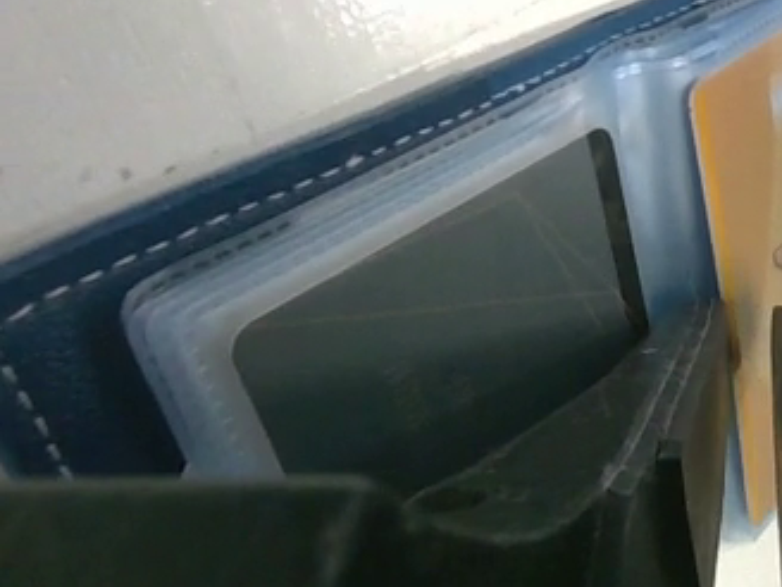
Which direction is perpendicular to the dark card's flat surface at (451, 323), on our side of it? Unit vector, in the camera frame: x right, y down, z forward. [0.53, 0.25, -0.81]
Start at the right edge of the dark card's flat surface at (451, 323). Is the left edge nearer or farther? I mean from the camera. nearer
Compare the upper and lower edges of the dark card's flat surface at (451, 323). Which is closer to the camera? the upper edge
